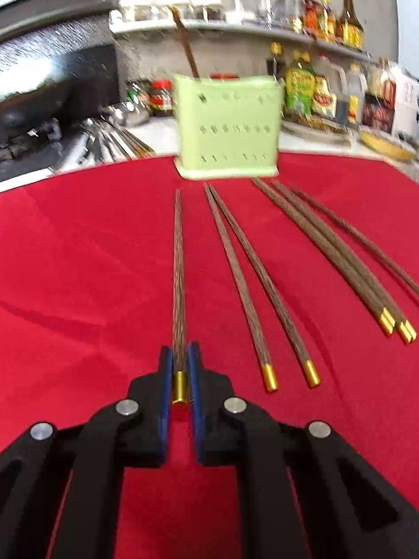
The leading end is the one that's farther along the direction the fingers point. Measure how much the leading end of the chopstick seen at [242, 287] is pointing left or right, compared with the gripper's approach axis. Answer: 5 deg left
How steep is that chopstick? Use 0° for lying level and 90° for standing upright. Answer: 1 deg
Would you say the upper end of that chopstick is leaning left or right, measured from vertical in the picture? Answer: left
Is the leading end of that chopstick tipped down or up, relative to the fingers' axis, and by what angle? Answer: 31 deg up
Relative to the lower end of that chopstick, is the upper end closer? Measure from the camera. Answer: nope
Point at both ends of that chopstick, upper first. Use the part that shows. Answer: [204, 185] and [273, 391]
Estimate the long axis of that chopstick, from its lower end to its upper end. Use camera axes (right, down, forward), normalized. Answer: x=-0.16, y=-0.69, z=0.70
